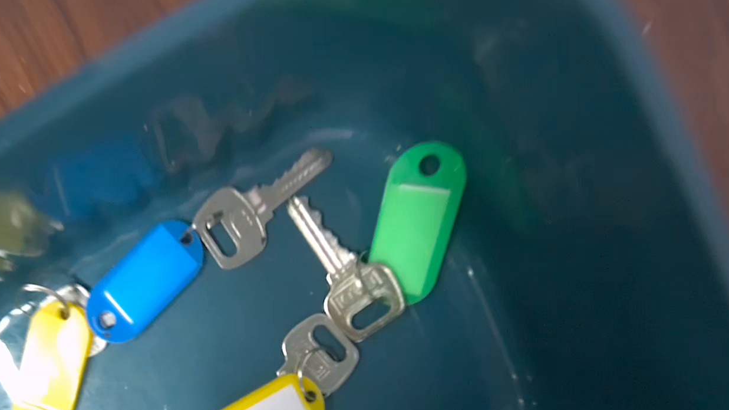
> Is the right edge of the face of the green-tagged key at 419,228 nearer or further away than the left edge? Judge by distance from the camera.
Further away.
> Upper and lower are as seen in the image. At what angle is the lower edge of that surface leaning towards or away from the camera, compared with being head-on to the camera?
Away from the camera by 6 degrees.
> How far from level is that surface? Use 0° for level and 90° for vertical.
22 degrees.
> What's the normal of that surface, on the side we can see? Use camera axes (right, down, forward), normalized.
[0.14, 0.04, -0.99]
